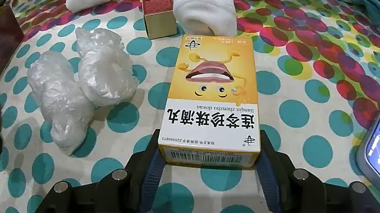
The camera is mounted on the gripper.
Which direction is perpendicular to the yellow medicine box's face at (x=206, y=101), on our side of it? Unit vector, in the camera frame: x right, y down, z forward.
[-0.07, -0.53, -0.85]
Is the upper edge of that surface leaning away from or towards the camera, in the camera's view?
Away.
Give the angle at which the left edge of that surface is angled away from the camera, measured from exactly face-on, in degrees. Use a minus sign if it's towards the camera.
0
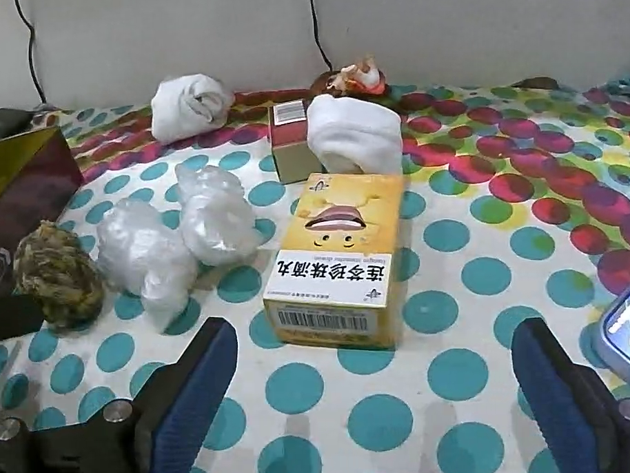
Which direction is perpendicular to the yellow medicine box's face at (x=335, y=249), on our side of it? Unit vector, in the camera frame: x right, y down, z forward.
[-0.17, -0.72, -0.68]
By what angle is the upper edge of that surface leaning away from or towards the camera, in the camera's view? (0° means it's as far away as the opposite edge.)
44 deg away.
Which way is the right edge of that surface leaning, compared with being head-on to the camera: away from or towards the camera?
Towards.
